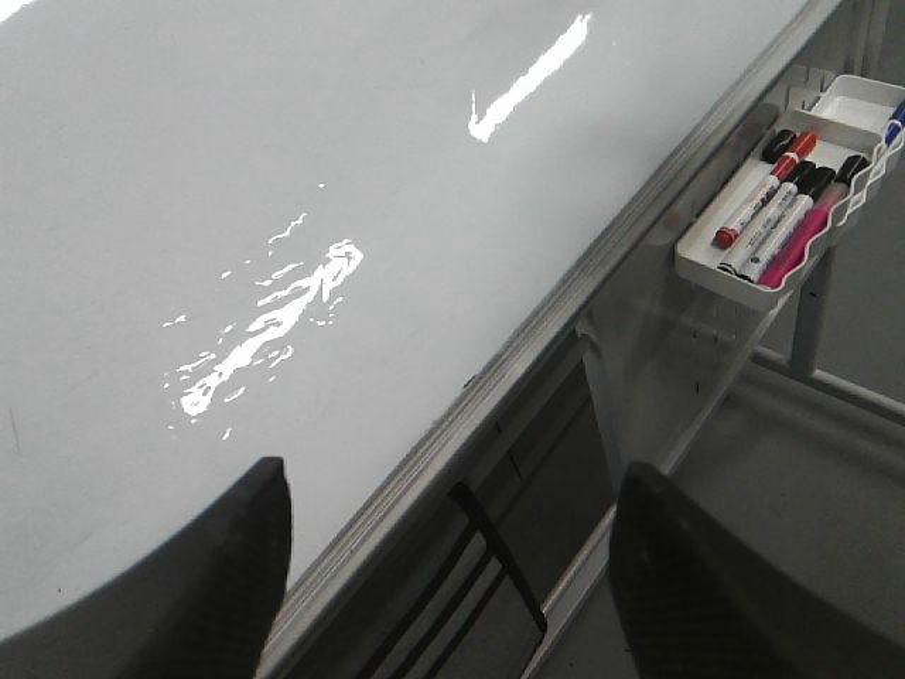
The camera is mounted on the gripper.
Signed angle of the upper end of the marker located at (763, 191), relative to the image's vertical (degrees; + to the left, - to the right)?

-39

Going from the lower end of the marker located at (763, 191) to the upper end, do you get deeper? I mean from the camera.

yes

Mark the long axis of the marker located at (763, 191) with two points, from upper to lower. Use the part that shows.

(812, 132) and (718, 246)

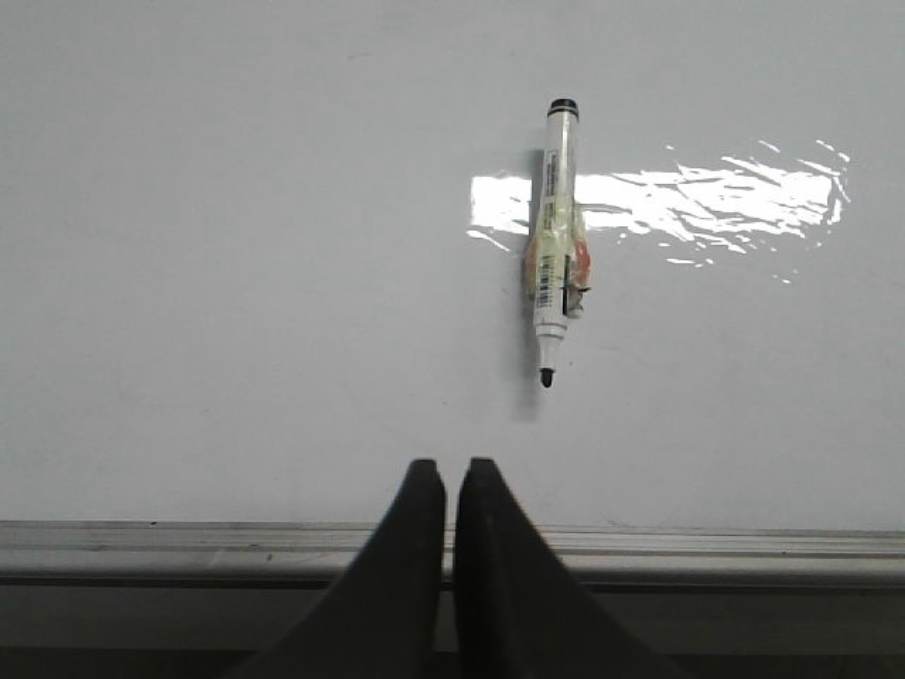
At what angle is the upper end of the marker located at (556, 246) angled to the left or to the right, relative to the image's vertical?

2 degrees right

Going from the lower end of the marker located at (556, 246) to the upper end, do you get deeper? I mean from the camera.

yes

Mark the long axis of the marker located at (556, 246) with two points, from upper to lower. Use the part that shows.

(562, 99) and (550, 387)

